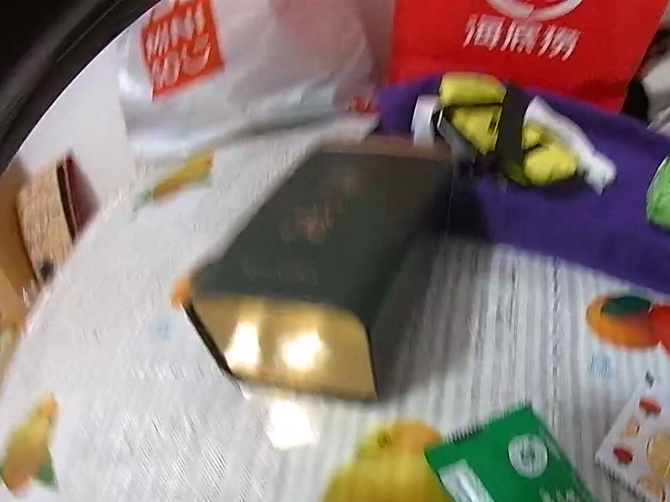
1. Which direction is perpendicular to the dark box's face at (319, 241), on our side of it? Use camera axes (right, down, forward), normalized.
x=-0.14, y=-0.74, z=-0.65
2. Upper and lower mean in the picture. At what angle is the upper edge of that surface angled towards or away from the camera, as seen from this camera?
50 degrees away.
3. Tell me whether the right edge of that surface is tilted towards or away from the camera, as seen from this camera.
Towards.
